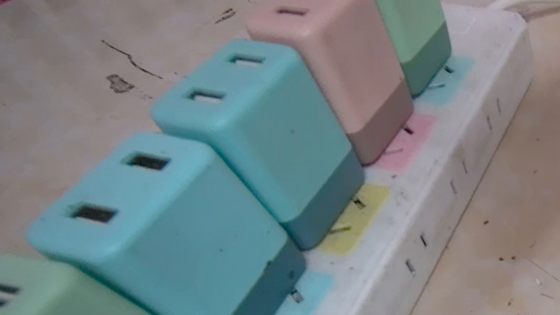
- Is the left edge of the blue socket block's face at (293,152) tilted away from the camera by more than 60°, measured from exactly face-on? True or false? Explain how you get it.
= Normal (right, down, forward): (0.68, 0.04, -0.73)
Result: false
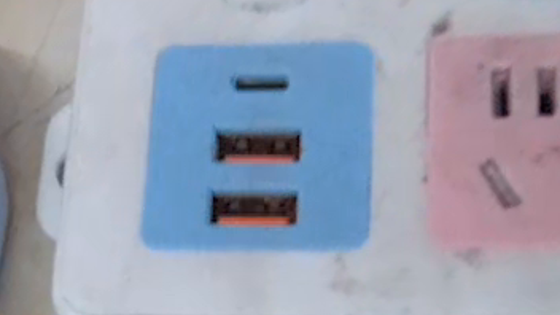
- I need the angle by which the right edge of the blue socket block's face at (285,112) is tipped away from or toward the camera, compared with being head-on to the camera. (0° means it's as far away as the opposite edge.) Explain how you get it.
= Normal (right, down, forward): (-0.04, -0.52, -0.86)
Result: 2° toward the camera
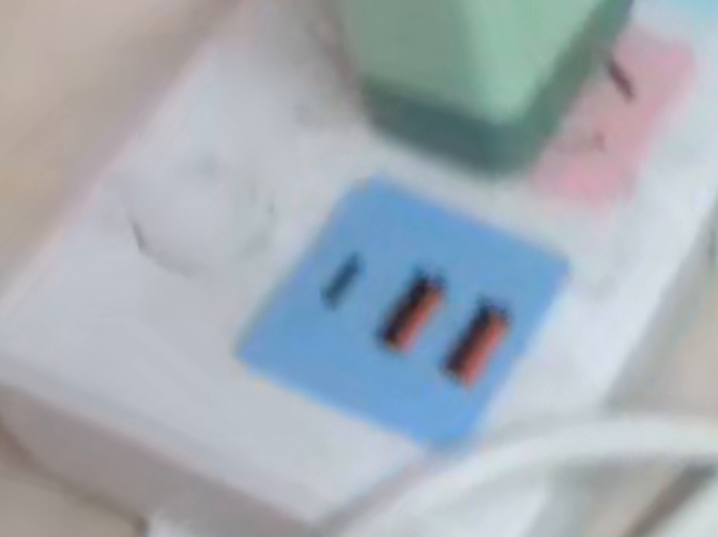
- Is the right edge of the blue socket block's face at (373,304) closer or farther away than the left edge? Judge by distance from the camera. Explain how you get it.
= Normal (right, down, forward): (-0.14, -0.59, -0.79)
Result: closer
